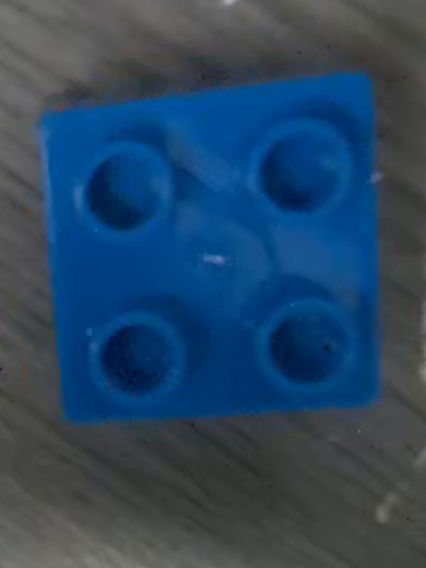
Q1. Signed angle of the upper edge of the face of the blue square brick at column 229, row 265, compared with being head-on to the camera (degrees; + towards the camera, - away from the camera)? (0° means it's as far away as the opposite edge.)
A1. 11

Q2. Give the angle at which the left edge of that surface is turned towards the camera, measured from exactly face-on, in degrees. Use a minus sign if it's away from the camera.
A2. 8

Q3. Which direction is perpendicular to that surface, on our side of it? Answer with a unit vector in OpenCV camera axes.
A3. (0.12, 0.20, -0.97)

